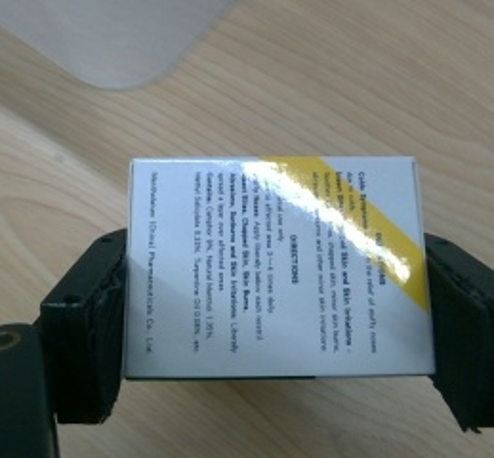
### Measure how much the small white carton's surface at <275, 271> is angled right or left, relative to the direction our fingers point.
1° left

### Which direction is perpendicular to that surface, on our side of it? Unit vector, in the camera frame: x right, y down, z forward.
[0.03, -0.22, -0.97]

